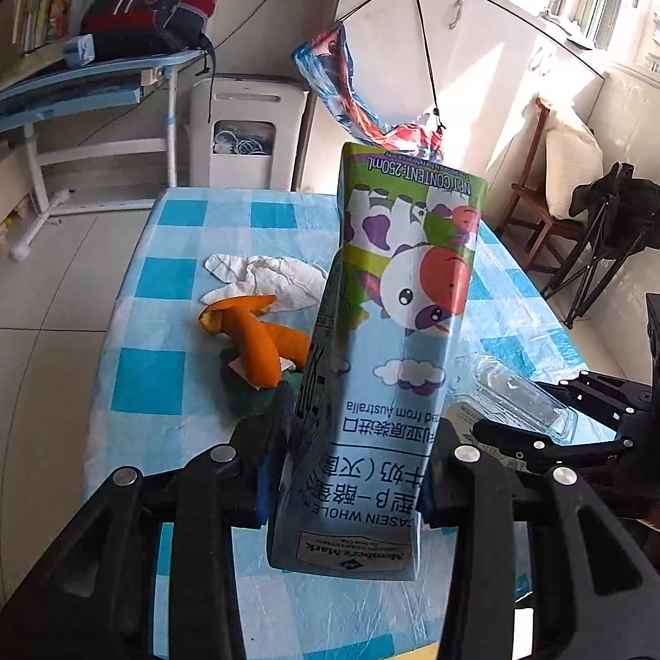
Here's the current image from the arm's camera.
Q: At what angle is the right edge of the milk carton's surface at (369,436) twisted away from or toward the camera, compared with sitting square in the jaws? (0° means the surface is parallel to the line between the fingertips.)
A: 0°
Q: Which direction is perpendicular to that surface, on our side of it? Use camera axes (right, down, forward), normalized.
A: [-0.02, 0.00, -1.00]
